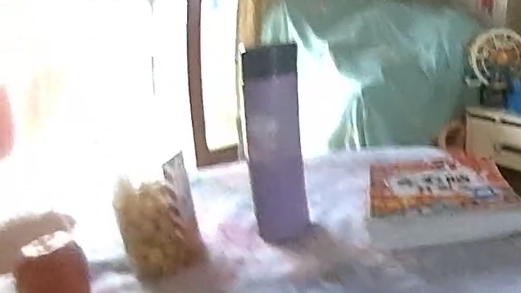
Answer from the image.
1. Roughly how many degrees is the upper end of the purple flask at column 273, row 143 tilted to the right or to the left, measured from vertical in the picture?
Left by 5 degrees
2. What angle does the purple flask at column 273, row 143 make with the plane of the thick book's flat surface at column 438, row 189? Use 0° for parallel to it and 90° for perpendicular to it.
86 degrees
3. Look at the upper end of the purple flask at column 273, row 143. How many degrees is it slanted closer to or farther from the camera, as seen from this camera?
Closer by 11 degrees
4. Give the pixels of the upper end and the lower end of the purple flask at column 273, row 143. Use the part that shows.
column 269, row 45 and column 285, row 241
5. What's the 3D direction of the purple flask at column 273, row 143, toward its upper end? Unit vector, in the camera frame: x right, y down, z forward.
x=-0.12, y=-0.97, z=-0.19
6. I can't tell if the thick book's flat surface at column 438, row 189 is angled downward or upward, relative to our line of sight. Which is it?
Up
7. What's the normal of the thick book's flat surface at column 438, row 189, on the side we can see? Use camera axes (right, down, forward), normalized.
x=-0.12, y=-0.96, z=-0.25
